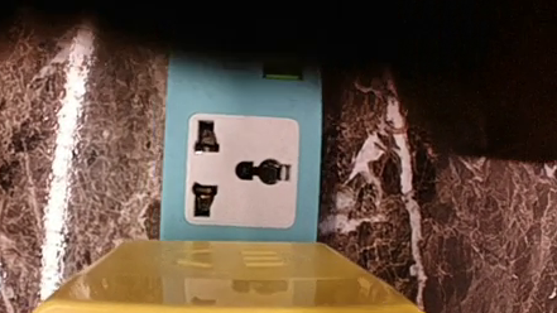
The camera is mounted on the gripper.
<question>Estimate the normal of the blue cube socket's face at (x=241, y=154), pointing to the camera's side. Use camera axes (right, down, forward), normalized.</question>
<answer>x=0.12, y=-0.07, z=-0.99</answer>
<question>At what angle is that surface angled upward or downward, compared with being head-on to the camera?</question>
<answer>Upward by 4°</answer>
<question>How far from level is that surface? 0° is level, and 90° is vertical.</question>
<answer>1°</answer>
